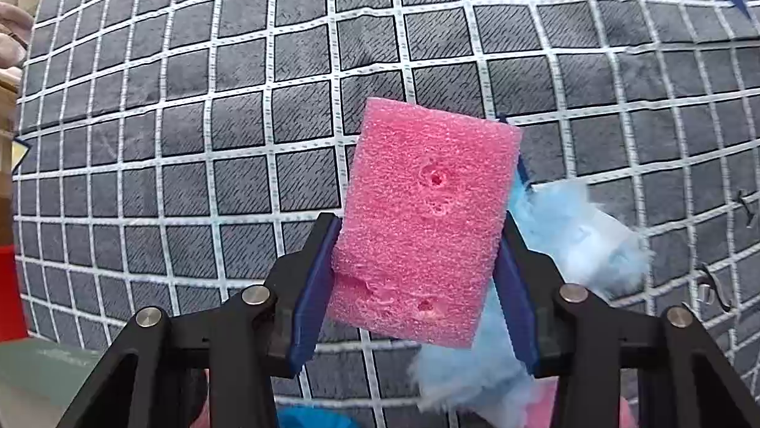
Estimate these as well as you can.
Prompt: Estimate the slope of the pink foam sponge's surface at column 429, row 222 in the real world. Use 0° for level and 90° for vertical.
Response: 4 degrees.

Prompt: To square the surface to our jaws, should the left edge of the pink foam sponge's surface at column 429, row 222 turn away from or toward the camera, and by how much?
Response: Turn it 3 degrees toward the camera.

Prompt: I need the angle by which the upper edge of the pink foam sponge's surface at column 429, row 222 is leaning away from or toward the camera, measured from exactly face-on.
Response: 5 degrees toward.

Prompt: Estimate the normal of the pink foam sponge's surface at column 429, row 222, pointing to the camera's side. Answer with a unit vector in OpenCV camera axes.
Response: [-0.13, 0.07, -0.99]

